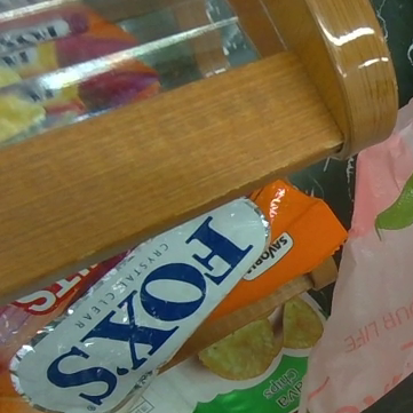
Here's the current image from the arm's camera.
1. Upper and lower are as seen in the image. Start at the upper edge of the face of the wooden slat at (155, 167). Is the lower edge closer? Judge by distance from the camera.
yes
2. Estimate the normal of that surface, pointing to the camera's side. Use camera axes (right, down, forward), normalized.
(-0.05, -0.16, -0.99)
